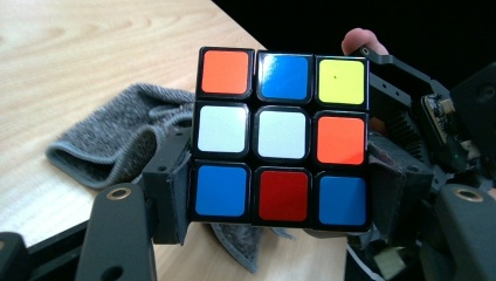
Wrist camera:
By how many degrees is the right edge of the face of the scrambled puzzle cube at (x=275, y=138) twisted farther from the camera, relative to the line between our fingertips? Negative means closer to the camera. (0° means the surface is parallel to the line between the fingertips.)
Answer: -3
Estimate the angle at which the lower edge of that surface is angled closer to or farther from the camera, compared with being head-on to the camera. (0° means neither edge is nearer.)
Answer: 4 degrees closer to the camera
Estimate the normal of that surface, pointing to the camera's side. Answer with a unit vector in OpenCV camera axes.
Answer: (-0.05, -0.07, -1.00)
